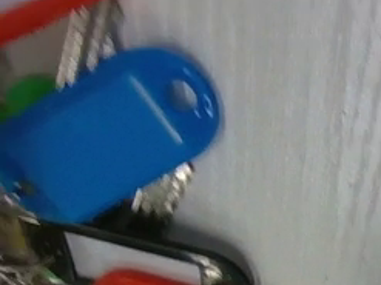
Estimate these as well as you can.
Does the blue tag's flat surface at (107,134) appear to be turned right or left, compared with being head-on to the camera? left
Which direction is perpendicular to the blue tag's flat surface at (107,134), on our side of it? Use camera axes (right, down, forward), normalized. (-0.38, 0.13, -0.91)
